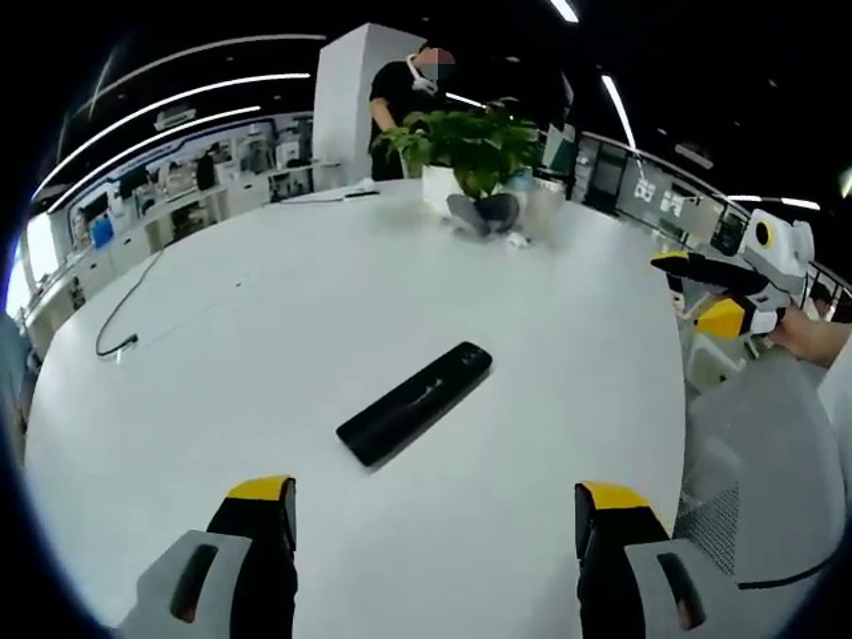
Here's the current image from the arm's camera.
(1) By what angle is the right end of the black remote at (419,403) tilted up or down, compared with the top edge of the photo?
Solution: 37° up
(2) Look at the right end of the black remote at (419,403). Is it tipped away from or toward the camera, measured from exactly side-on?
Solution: Away from the camera
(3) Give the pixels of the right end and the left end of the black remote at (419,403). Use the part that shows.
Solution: (486,351) and (351,453)
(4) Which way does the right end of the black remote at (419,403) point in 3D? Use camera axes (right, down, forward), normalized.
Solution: x=0.71, y=-0.39, z=0.59
